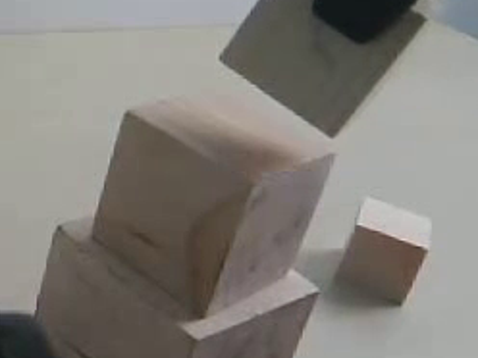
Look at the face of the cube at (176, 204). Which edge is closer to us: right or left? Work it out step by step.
Normal (right, down, forward): x=-0.54, y=0.21, z=-0.82
Result: The right edge.

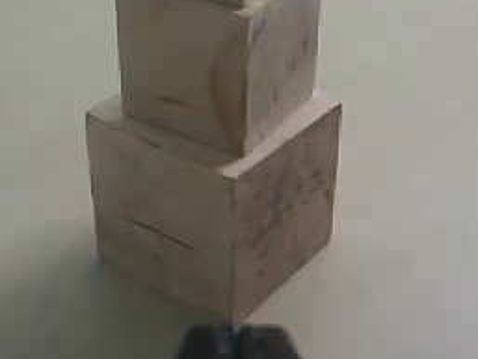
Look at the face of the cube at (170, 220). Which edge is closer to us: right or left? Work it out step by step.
Normal (right, down, forward): x=-0.61, y=0.43, z=-0.67
Result: The right edge.

